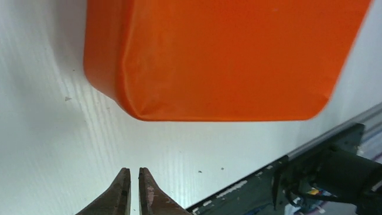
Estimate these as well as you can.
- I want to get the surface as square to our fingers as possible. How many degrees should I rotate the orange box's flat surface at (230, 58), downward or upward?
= turn it downward by 28 degrees
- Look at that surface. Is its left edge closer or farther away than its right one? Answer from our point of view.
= closer
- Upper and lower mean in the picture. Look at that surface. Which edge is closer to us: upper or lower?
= the upper edge
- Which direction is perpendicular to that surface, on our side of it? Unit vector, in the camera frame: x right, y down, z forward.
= [0.60, 0.24, -0.76]
